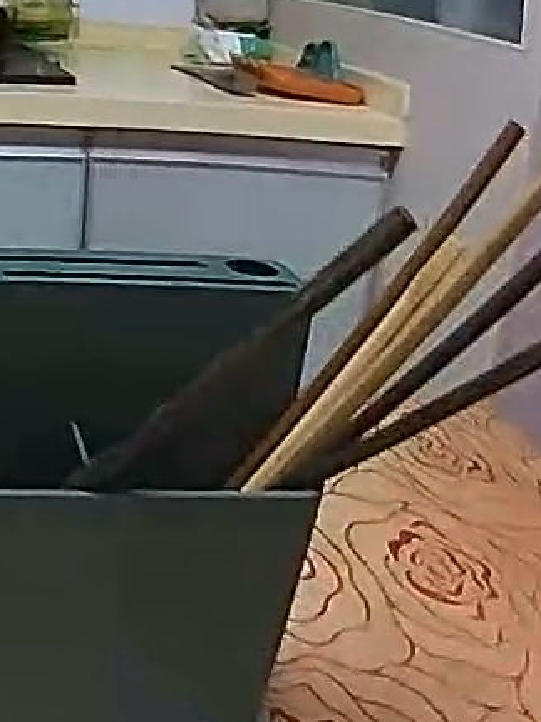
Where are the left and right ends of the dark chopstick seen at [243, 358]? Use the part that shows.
[73, 502] and [406, 210]
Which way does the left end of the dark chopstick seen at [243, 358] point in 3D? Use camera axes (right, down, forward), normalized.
[-0.73, 0.60, 0.33]
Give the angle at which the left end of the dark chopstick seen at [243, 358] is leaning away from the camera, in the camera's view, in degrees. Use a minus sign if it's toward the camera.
22
